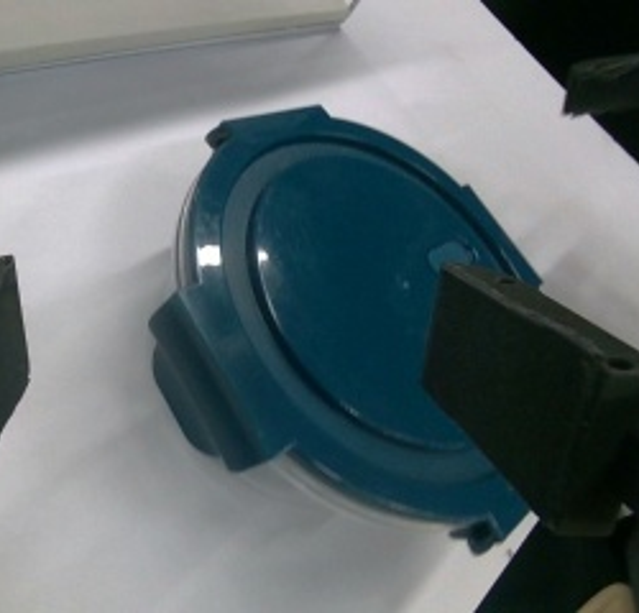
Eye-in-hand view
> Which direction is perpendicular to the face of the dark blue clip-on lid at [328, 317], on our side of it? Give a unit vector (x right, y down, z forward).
x=0.54, y=-0.45, z=-0.71
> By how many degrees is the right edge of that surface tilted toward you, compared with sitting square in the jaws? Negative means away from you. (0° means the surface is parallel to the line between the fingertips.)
-22
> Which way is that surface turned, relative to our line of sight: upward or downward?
Upward
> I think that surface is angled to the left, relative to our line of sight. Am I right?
No
